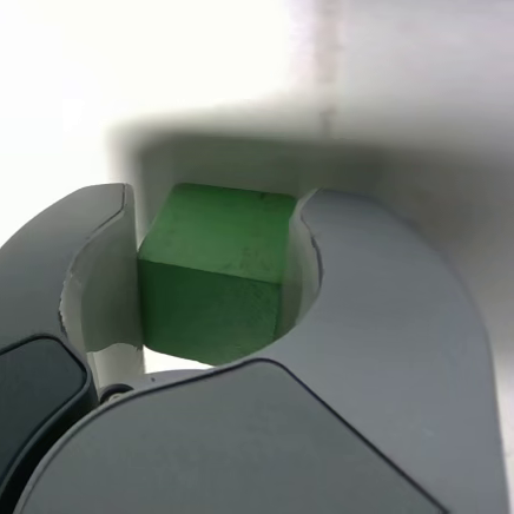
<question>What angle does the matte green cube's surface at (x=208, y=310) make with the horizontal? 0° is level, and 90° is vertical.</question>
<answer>10°</answer>
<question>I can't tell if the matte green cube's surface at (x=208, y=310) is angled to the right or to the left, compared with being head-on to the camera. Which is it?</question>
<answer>left</answer>
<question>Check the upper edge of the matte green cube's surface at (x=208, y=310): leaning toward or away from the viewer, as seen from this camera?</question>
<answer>toward</answer>
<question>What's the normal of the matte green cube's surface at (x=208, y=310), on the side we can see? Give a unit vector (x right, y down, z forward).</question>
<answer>[-0.11, 0.50, -0.86]</answer>
